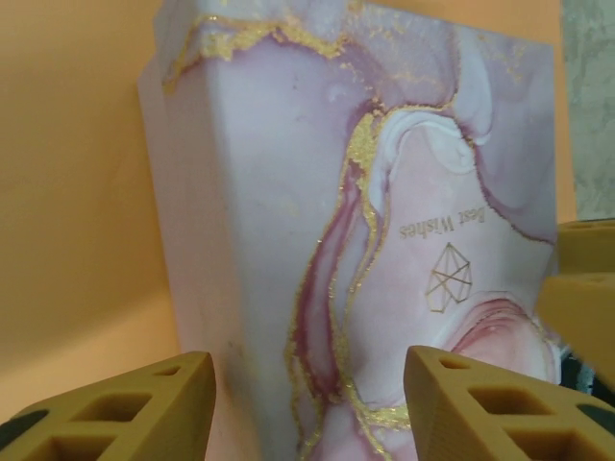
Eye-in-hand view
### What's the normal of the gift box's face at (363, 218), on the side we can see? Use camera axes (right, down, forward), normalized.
[0.57, 0.06, -0.82]

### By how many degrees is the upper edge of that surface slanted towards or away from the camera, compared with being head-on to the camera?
2° towards

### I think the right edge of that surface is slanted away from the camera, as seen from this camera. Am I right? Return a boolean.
true

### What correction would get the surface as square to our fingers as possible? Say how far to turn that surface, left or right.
turn it 37° left

